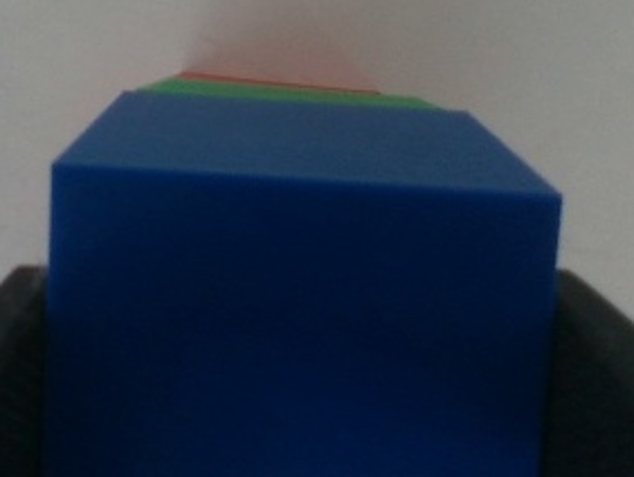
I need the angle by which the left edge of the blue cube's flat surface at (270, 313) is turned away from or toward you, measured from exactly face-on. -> 2° toward me
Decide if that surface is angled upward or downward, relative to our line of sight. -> downward
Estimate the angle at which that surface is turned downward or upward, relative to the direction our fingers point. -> 18° upward
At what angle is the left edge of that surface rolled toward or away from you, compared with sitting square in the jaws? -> 1° away from me
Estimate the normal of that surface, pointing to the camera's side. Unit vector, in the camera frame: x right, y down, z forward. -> [0.07, 0.21, -0.98]
